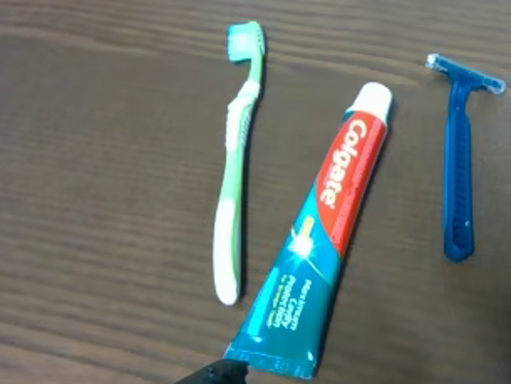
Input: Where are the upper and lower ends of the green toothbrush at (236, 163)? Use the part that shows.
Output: (255, 22) and (217, 304)
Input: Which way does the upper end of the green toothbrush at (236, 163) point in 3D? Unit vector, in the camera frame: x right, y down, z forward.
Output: (0.07, -0.79, 0.61)
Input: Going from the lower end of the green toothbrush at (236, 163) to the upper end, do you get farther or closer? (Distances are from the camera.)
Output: farther
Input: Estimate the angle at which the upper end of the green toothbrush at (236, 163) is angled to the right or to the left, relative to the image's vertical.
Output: to the right by 8°
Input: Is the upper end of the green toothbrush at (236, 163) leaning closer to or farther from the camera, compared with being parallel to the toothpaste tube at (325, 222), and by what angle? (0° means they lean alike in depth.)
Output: farther from the camera by 14°
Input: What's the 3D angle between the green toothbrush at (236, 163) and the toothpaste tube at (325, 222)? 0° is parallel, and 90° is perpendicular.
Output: 21°
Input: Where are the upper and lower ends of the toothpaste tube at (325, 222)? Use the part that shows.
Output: (381, 85) and (266, 370)
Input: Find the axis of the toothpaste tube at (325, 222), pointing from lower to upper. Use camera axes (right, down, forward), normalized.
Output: (0.38, -0.83, 0.41)
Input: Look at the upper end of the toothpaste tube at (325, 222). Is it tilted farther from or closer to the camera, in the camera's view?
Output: farther from the camera
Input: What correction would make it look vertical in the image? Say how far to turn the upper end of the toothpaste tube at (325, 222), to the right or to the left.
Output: turn it to the left by 22°
